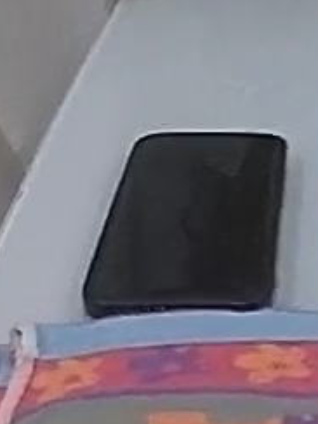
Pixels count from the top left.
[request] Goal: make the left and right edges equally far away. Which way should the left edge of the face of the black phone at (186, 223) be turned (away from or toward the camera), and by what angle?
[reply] Turn it toward the camera by 2°
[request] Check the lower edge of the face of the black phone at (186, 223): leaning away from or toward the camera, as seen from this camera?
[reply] Toward
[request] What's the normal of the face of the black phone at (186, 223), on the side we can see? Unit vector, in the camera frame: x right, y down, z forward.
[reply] (-0.03, -0.88, -0.48)
